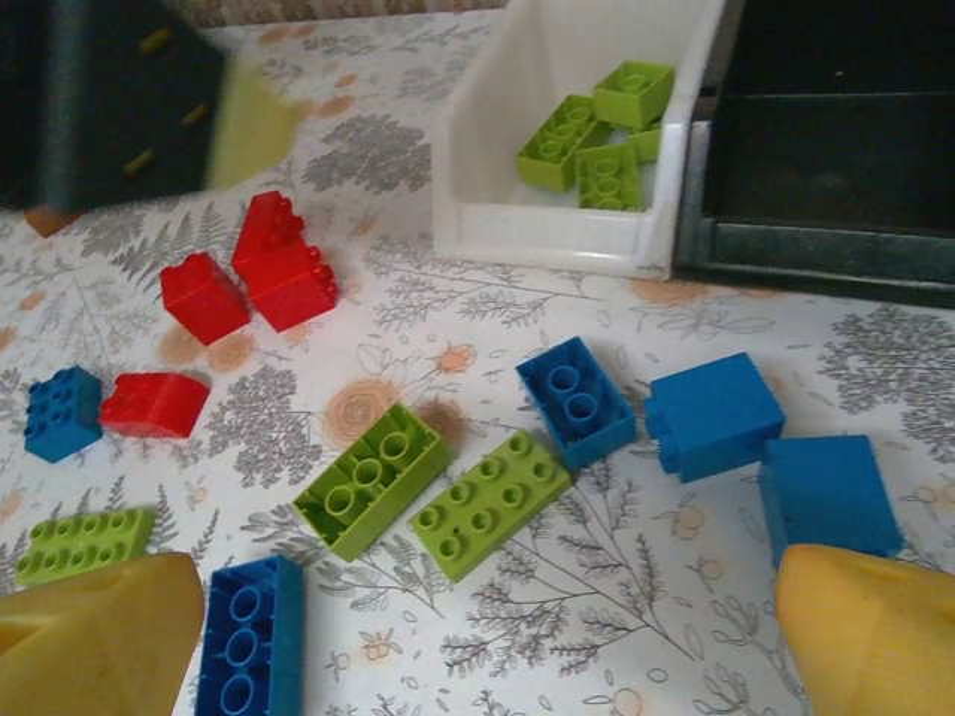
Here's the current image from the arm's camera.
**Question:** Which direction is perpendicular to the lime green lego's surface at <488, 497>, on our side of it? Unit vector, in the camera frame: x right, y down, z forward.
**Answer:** [-0.24, -0.56, -0.79]

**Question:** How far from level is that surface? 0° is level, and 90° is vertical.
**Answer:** 2 deg

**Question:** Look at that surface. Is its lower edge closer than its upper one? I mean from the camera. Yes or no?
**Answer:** yes

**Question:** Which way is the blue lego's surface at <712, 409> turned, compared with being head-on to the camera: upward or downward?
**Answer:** up

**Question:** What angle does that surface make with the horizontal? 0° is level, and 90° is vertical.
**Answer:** 0 deg

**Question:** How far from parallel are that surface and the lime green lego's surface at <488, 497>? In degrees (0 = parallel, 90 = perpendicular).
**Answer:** 2 deg

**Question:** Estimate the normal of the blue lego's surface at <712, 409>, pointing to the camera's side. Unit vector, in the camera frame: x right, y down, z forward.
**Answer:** [-0.27, -0.56, -0.79]

